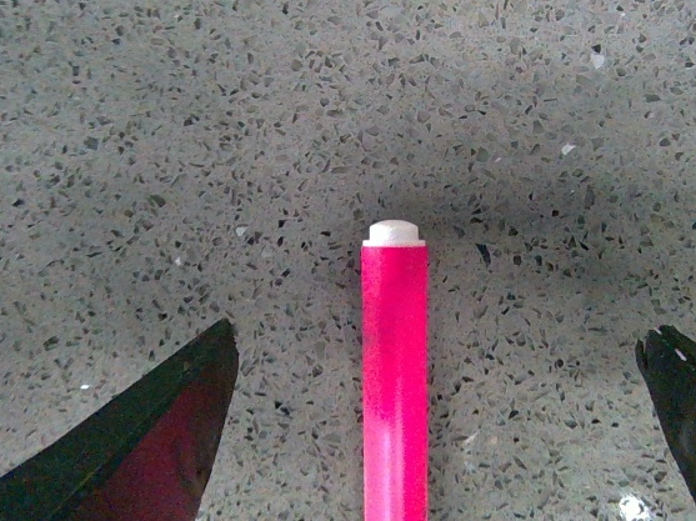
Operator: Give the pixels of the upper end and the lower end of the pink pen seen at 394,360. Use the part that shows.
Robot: 395,220 and 393,520
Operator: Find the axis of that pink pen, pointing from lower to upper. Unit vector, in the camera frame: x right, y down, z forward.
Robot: (0.00, -0.99, -0.11)
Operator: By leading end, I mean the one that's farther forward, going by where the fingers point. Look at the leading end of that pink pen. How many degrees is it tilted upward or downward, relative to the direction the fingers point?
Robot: 62 degrees upward
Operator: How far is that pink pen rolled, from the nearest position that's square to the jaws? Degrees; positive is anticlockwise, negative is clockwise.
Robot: 1
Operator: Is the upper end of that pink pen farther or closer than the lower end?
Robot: closer
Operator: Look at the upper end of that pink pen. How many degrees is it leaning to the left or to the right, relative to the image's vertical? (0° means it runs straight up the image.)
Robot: 0 degrees
